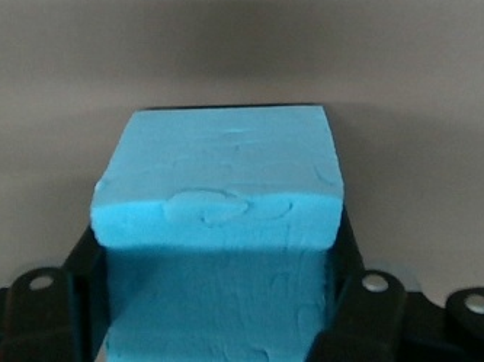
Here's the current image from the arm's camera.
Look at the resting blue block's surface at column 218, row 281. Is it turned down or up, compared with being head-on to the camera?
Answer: Down
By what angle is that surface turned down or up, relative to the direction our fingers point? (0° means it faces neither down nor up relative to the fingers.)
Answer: 6 deg down
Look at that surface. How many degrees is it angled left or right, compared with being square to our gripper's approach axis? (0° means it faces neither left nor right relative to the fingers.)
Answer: 0 deg
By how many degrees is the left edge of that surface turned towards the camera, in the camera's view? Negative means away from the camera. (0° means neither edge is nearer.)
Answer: -4
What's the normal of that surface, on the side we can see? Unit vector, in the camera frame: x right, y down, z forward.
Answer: [-0.03, 0.46, -0.89]
